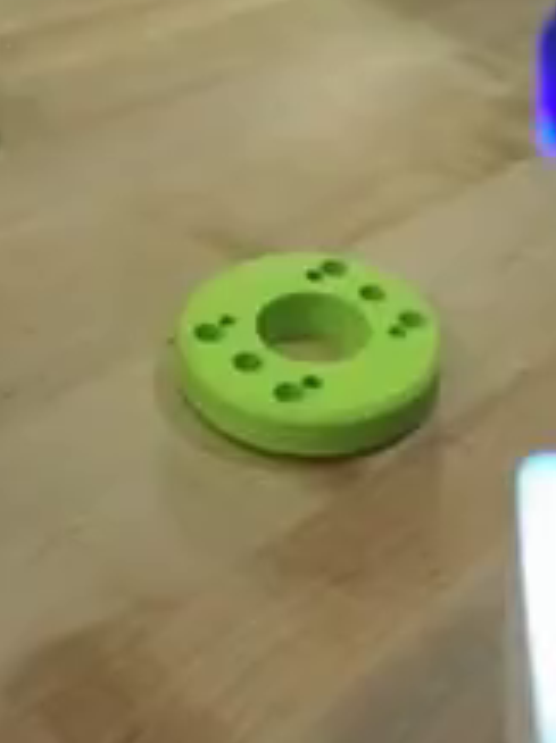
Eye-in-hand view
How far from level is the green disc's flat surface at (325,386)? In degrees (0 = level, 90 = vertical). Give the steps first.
Normal (right, down, forward): x=0.04, y=-0.75, z=-0.66
Up: x=0.05, y=-0.75, z=-0.65
Result: 1 deg

